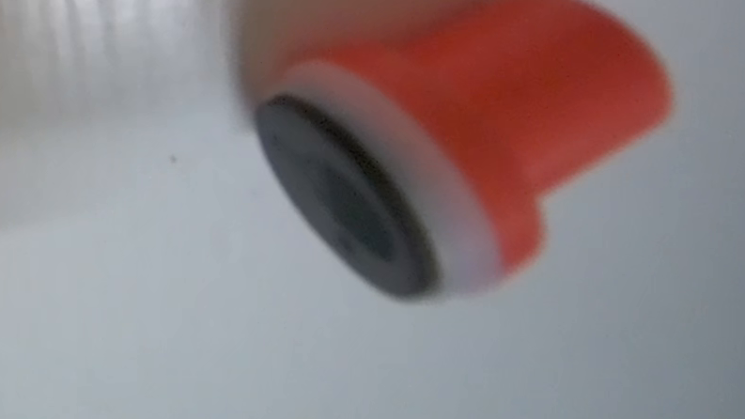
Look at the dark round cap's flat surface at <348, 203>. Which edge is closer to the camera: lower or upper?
Upper
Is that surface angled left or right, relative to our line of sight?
Left
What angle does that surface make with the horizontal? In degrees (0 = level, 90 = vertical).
74 deg
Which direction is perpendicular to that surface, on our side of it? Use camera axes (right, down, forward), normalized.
[-0.69, 0.57, -0.44]
